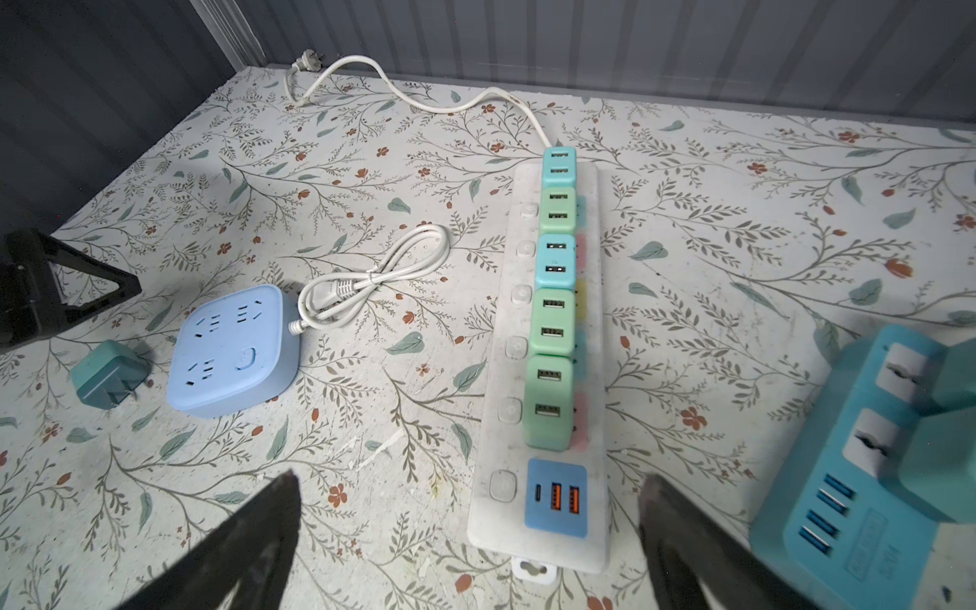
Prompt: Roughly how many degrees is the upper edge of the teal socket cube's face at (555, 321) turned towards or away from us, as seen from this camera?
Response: Away by 28°

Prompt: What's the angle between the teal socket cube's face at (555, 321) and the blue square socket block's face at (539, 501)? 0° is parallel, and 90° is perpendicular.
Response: 1°

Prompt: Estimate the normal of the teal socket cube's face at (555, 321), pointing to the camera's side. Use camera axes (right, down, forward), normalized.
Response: (-0.10, -0.51, -0.85)

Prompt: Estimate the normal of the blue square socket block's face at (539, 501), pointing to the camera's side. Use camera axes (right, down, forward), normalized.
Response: (-0.10, -0.49, -0.87)

